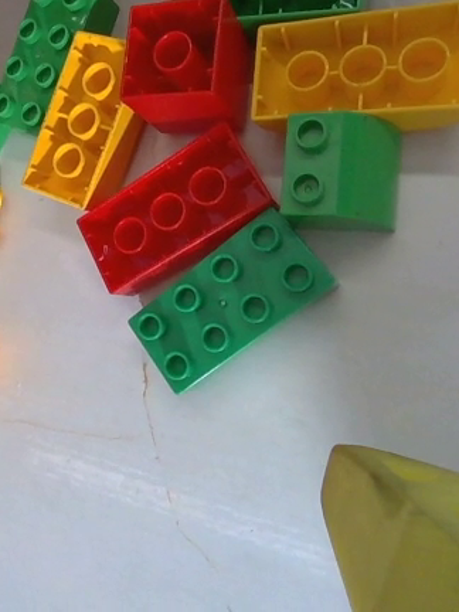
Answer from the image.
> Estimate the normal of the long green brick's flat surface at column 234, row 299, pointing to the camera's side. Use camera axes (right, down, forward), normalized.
(-0.24, -0.01, -0.97)
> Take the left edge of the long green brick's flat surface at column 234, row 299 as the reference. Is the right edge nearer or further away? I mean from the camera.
nearer
